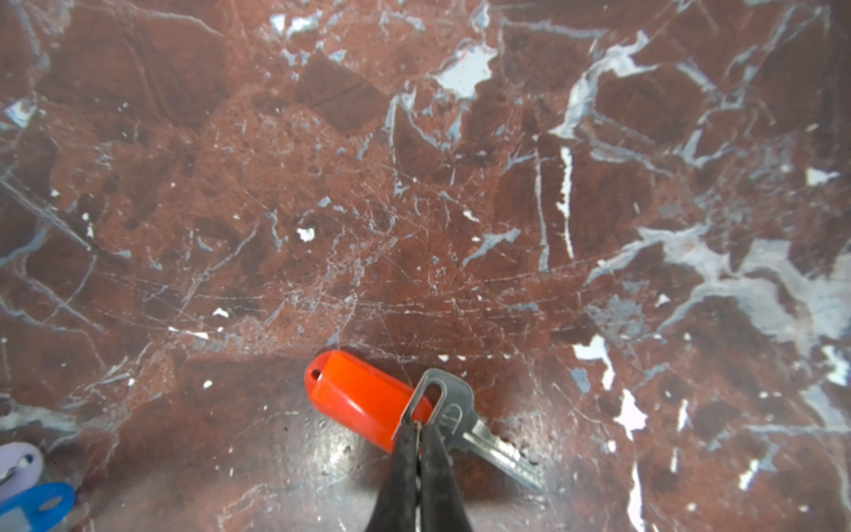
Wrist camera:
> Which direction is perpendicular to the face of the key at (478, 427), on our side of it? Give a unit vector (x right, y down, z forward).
(0.13, -0.09, -0.99)
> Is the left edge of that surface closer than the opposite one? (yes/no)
yes
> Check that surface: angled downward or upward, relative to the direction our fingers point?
upward
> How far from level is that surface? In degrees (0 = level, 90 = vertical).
11 degrees
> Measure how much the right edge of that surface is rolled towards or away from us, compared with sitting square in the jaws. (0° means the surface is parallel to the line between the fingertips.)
5 degrees away from us
